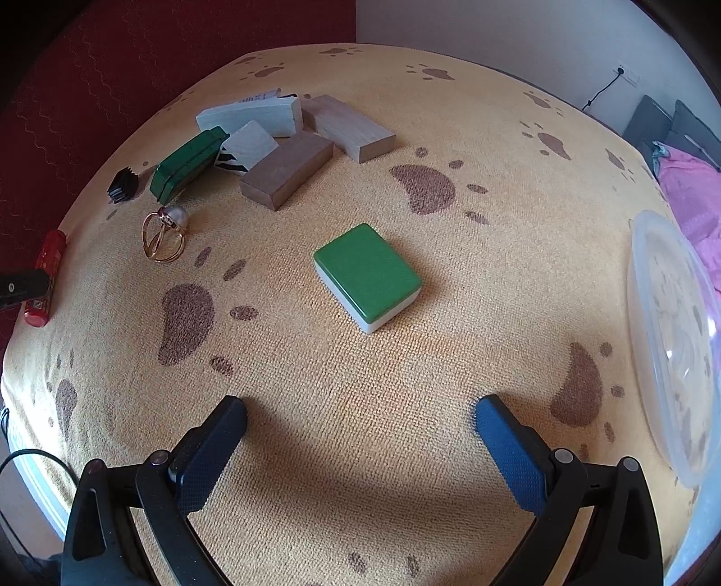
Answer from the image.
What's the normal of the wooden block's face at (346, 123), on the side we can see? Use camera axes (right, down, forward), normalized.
(-0.03, -0.40, -0.92)
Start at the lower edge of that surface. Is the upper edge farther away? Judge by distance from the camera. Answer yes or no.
Yes
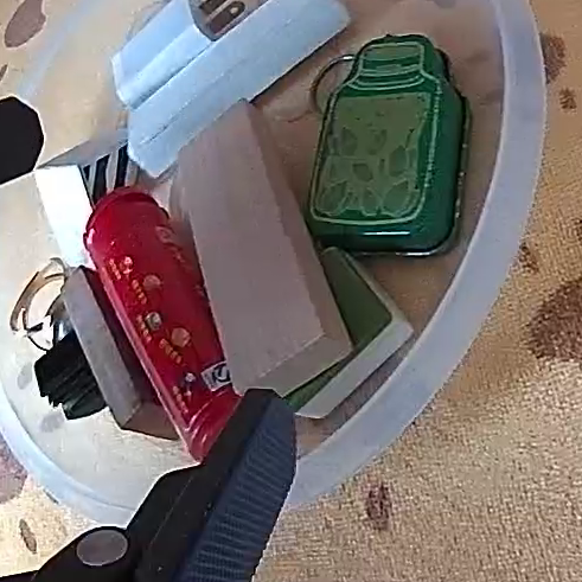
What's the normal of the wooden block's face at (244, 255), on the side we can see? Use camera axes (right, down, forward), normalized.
(-0.59, -0.33, -0.73)
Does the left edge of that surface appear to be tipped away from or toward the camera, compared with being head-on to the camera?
Away from the camera
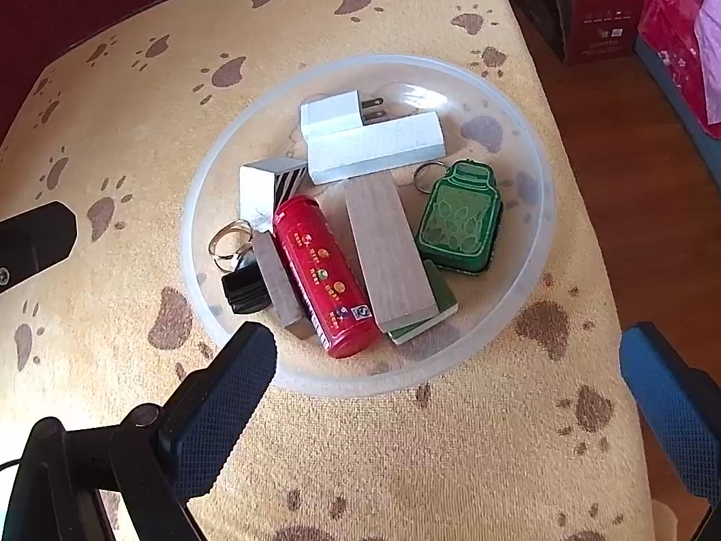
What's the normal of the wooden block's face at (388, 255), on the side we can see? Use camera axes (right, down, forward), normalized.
(-0.32, -0.44, -0.84)
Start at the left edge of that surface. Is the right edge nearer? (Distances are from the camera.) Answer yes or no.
Yes
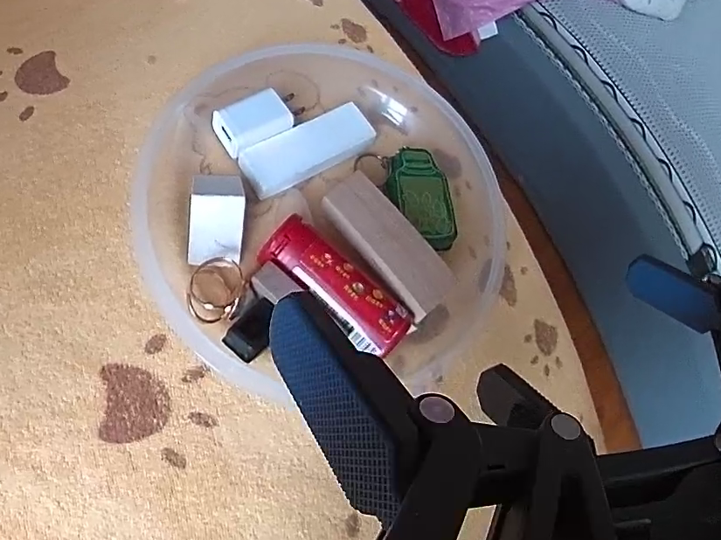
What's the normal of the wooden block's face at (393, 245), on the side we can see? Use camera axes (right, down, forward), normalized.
(0.22, -0.40, -0.89)
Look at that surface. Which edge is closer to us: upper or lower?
The lower edge
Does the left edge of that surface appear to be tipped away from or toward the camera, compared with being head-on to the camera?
Toward the camera
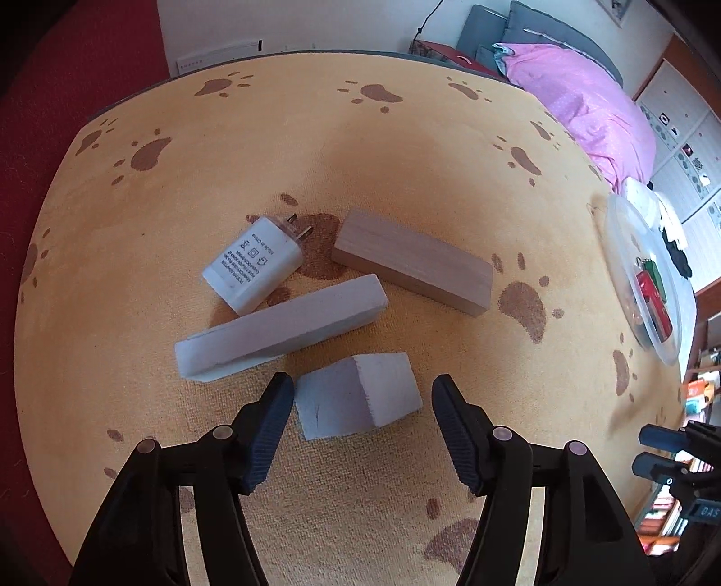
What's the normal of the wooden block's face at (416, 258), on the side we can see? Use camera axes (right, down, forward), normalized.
(0.17, -0.33, -0.93)
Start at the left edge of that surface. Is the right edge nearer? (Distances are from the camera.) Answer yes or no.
No
